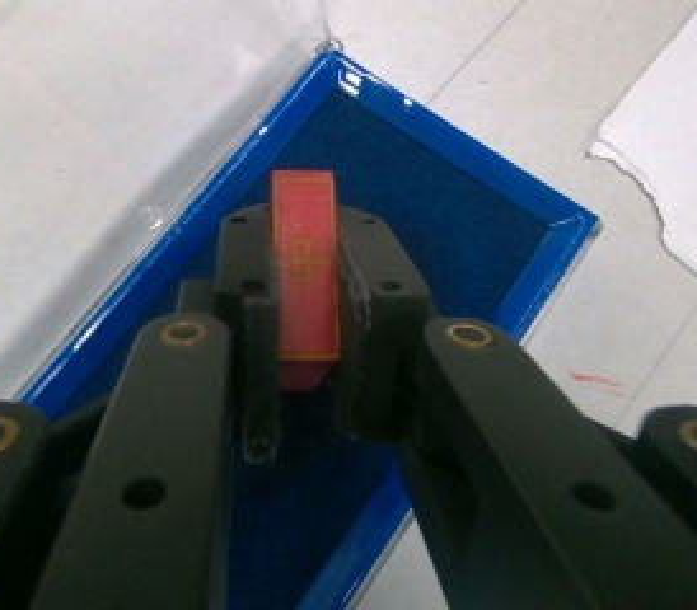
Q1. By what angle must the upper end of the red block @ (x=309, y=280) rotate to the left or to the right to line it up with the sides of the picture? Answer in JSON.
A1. {"turn": "right", "degrees": 4}

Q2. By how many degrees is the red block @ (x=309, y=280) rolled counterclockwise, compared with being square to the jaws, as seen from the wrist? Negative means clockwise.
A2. 3

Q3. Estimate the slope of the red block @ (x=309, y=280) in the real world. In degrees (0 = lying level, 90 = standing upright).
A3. 3 deg

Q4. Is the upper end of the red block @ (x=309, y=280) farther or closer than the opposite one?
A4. farther

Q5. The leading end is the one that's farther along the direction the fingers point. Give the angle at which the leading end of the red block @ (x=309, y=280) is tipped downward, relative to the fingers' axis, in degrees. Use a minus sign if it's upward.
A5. -61

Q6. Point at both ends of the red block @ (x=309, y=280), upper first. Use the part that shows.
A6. (x=301, y=169) and (x=316, y=389)

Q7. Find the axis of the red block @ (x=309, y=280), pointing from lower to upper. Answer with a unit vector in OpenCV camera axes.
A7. x=-0.08, y=-0.98, z=0.19

